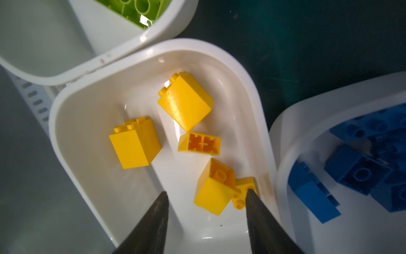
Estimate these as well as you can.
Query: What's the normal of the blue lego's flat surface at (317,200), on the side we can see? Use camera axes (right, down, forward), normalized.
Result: x=-0.18, y=0.39, z=-0.90
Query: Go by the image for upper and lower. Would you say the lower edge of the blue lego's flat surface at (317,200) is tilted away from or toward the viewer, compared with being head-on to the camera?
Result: away
